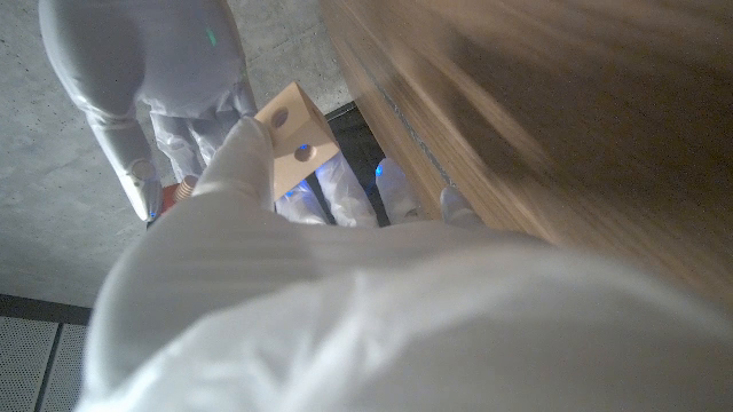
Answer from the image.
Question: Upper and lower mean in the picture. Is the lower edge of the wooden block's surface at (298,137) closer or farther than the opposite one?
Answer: farther

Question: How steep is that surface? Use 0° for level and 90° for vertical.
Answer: 90°

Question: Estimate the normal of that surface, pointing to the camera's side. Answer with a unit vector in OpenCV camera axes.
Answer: (0.31, 0.63, -0.71)

